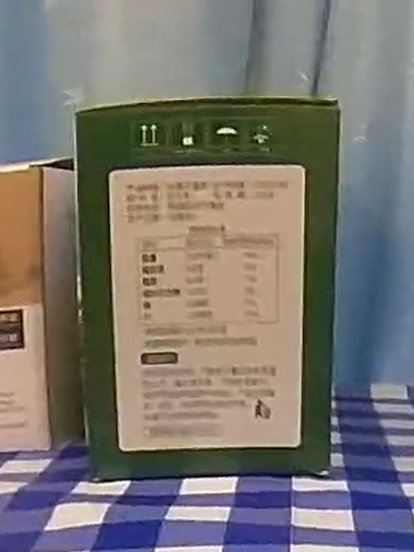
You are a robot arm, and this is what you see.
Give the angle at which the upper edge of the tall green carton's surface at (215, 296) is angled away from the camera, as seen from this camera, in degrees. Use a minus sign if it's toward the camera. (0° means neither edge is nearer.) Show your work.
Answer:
Normal (right, down, forward): [-0.03, 0.06, -1.00]
Result: -5
